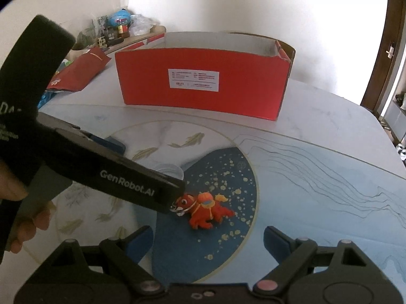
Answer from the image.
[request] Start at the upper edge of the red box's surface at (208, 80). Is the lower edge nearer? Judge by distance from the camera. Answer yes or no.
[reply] no
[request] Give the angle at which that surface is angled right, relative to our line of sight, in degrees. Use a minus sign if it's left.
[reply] -14
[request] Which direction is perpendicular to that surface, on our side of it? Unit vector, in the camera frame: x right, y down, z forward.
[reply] [-0.24, 0.69, -0.68]
